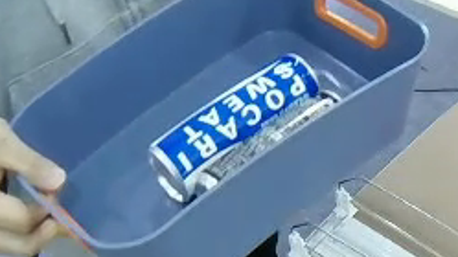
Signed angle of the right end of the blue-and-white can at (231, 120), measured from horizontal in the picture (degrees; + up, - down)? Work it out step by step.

Ends: right (310, 67); left (154, 177)
Result: 35

